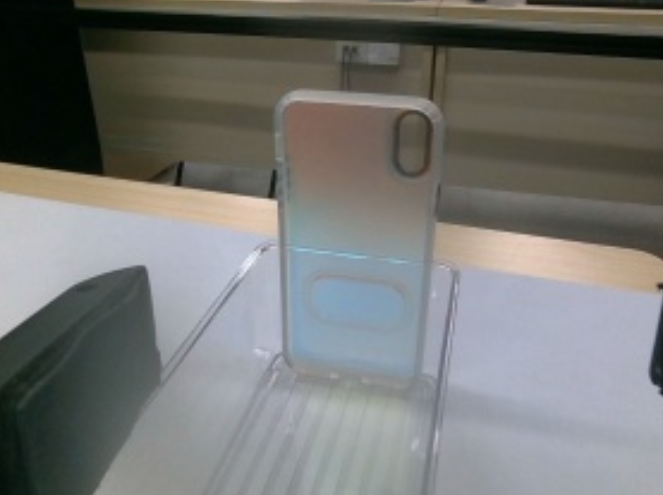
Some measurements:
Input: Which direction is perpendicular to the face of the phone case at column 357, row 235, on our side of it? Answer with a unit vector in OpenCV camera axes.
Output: x=-0.22, y=0.47, z=-0.86
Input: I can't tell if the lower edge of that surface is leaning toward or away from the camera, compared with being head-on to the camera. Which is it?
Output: away
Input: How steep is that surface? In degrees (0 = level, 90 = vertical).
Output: 87°
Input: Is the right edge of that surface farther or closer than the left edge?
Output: closer
